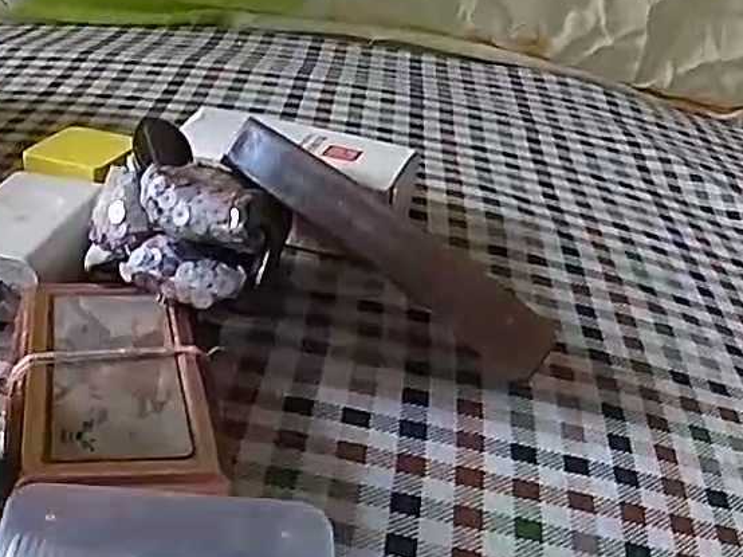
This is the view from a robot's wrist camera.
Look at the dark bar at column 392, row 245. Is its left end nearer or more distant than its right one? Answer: More distant.
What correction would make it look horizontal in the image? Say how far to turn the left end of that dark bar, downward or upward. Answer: Turn it downward by 36°.
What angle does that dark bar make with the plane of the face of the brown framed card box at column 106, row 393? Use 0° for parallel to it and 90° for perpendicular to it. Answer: 15°.
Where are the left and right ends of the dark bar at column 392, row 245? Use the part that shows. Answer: column 234, row 136 and column 543, row 365
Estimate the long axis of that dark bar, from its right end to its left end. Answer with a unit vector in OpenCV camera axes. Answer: [-0.78, -0.58, 0.22]
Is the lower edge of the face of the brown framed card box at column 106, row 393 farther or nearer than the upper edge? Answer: Nearer.
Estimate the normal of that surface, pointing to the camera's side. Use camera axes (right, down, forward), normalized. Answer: [0.19, -0.86, -0.47]
